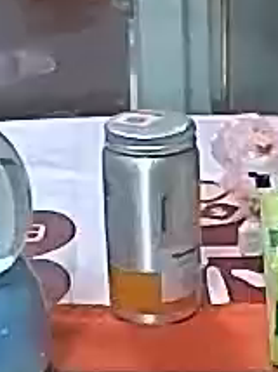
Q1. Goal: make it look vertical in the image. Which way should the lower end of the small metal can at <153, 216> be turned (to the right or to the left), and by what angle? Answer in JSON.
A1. {"turn": "left", "degrees": 4}

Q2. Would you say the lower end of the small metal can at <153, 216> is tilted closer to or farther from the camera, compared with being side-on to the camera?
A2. farther

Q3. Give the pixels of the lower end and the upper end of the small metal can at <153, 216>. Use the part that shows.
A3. <159, 321> and <146, 111>

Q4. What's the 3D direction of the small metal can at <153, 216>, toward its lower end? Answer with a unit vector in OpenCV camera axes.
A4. x=0.06, y=0.94, z=0.33

